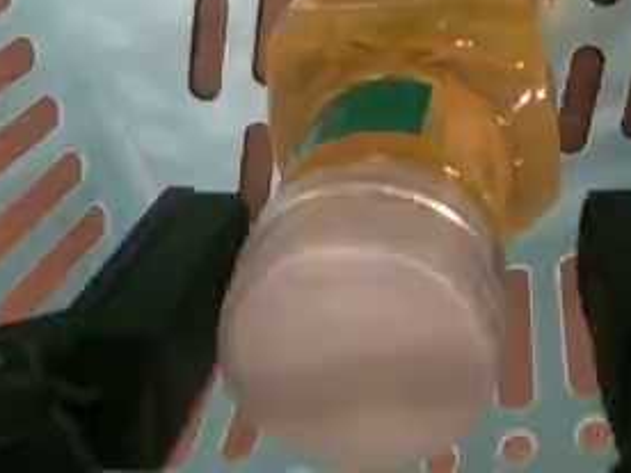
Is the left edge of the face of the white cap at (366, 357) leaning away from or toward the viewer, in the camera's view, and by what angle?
away by 10°
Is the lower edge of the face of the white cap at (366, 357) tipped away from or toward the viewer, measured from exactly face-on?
away
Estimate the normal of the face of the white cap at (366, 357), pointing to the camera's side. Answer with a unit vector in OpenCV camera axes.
(-0.19, 0.55, -0.81)
